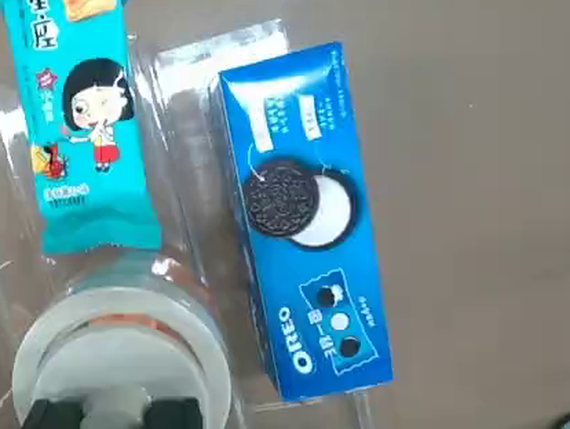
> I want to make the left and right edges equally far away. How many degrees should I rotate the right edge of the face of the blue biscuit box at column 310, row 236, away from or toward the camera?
turn it 14 deg toward the camera
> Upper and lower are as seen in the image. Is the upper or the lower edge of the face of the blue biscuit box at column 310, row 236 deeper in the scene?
lower
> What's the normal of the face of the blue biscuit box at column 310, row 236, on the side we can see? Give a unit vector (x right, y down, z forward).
(0.19, 0.10, -0.98)
